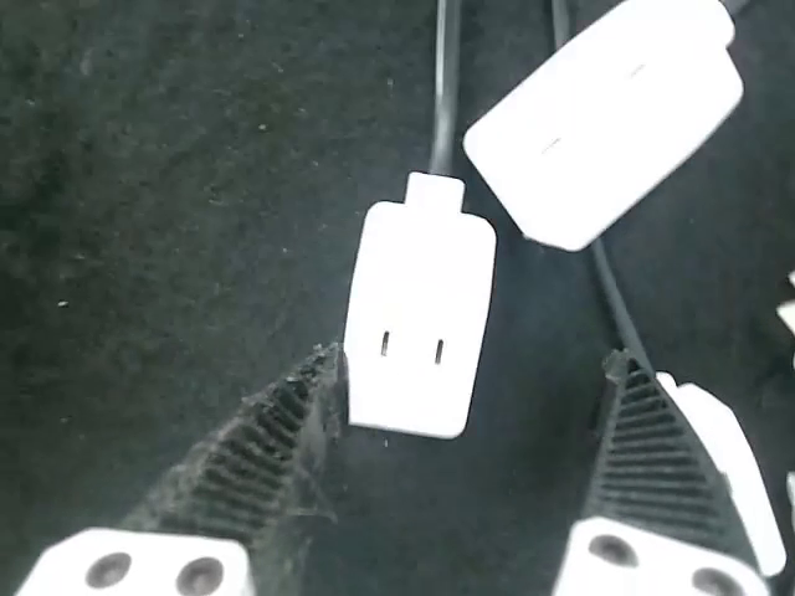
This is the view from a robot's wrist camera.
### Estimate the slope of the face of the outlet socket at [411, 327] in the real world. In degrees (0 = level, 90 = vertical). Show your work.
Normal (right, down, forward): (0.02, 0.22, -0.98)
Up: (0.04, 0.29, -0.96)
Result: 4°.

